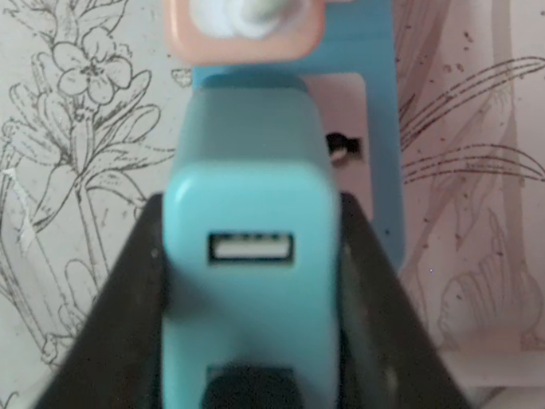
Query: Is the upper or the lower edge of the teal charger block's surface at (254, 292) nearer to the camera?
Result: the upper edge
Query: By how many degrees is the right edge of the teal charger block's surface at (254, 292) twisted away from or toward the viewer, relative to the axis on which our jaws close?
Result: 1 degree toward the viewer
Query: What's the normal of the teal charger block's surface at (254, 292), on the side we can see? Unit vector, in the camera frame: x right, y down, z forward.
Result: (0.02, 0.43, -0.90)
